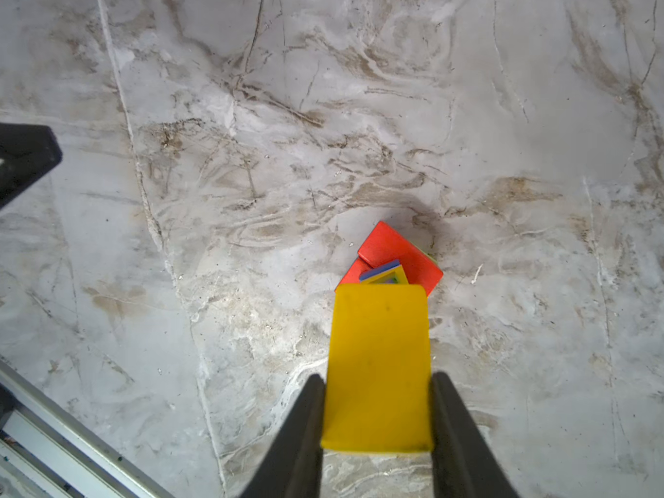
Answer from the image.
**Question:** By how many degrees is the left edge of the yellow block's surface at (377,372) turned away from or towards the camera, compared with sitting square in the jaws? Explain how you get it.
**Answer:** Normal (right, down, forward): (-0.12, -0.52, -0.85)
Line between the fingertips: (0.99, 0.00, -0.13)
Result: 1 degree away.

